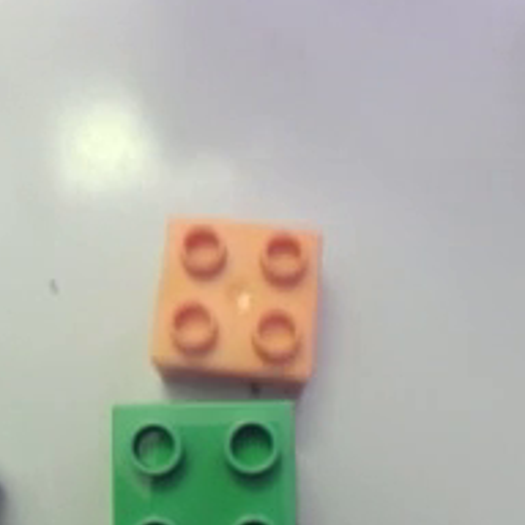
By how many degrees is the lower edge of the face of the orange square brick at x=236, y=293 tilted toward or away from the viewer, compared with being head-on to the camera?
18 deg toward the viewer
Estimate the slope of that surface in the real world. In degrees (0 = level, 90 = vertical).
0 deg
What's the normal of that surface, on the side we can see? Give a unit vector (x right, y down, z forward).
x=0.04, y=-0.35, z=-0.93
